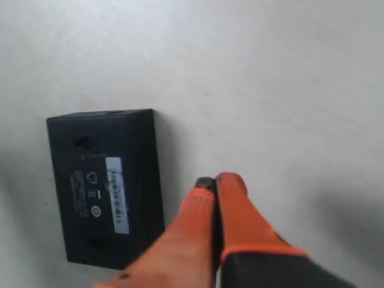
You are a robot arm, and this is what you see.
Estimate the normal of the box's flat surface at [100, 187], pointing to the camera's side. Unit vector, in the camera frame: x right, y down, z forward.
(-0.43, 0.25, -0.87)
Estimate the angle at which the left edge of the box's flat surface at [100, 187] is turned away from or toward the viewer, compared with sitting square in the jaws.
Away by 23 degrees.
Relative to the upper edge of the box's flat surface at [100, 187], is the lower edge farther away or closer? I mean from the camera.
Farther away.
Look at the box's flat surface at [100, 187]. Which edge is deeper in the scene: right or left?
Left.
